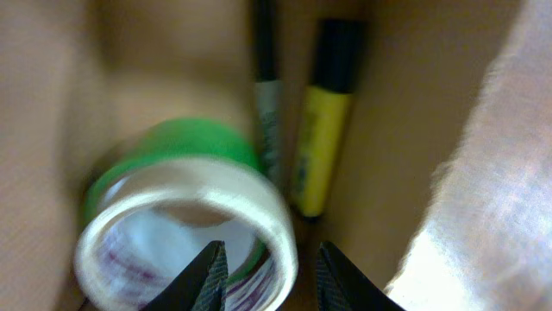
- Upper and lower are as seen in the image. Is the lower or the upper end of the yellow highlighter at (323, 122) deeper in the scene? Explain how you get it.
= Ends: upper (344, 19); lower (304, 216)
Axis, lower to upper (right, down, forward): (0.12, -0.88, -0.46)
Result: Lower
